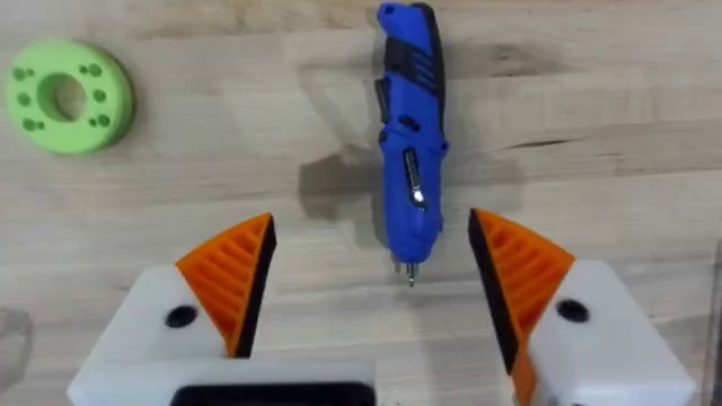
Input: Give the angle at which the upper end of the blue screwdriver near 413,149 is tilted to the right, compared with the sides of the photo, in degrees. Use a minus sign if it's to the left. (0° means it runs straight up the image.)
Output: 0
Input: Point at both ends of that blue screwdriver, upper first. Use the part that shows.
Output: 414,1 and 412,285
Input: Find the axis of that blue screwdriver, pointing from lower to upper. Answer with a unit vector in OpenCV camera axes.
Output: (-0.01, -0.99, -0.15)
